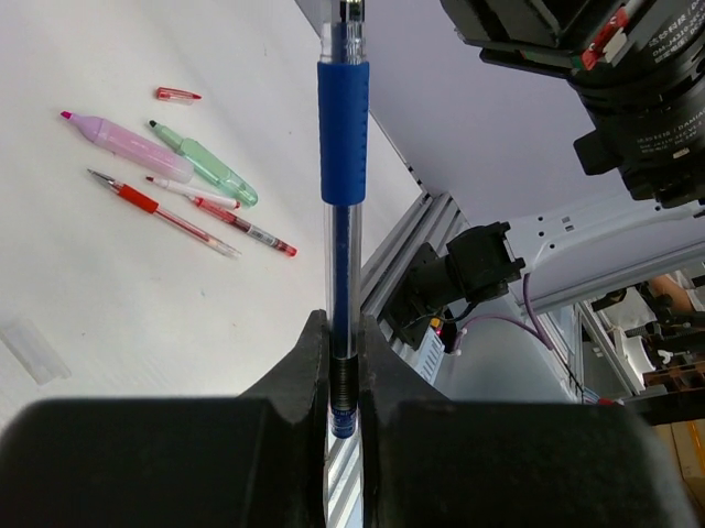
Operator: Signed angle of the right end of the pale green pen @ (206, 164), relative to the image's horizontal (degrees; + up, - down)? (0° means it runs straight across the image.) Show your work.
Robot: Ends: right (255, 204); left (151, 120)
Result: -39
